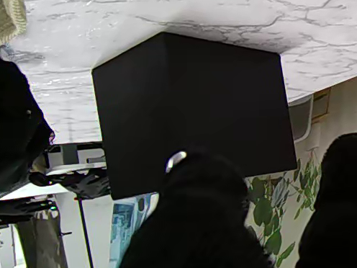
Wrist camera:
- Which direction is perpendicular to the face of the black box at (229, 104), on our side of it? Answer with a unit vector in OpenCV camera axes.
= x=0.47, y=-0.14, z=-0.87
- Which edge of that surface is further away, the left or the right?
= right
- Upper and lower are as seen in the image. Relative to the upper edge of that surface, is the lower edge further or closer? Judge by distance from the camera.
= closer
